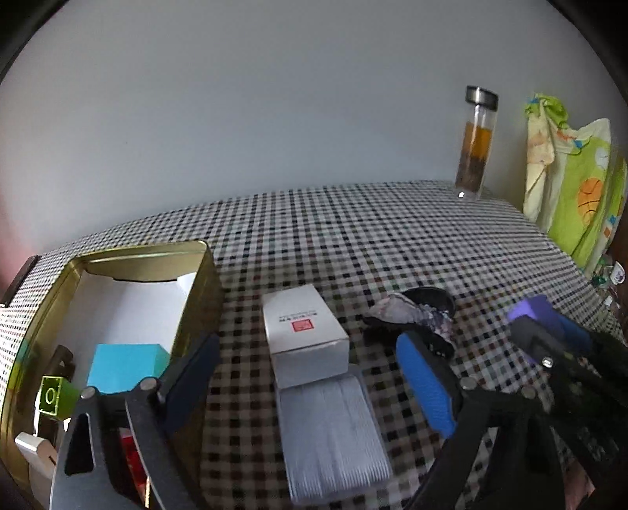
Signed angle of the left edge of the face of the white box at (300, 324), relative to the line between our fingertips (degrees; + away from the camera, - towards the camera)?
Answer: 6
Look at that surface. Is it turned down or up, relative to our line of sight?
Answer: Up.
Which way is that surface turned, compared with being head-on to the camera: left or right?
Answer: Left.
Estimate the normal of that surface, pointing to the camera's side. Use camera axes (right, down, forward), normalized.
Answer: x=-0.09, y=-0.96, z=-0.27
